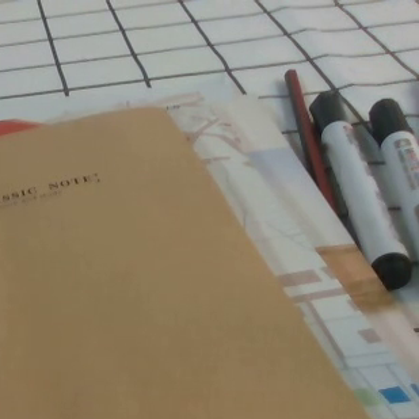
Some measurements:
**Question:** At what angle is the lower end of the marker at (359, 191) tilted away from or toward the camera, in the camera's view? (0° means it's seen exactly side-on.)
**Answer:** 56 deg toward

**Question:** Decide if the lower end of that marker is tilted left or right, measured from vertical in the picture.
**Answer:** Right

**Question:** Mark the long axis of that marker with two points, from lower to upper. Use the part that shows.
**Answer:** (398, 288) and (319, 94)

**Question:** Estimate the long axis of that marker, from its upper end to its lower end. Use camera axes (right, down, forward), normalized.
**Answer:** [0.09, 0.55, -0.83]

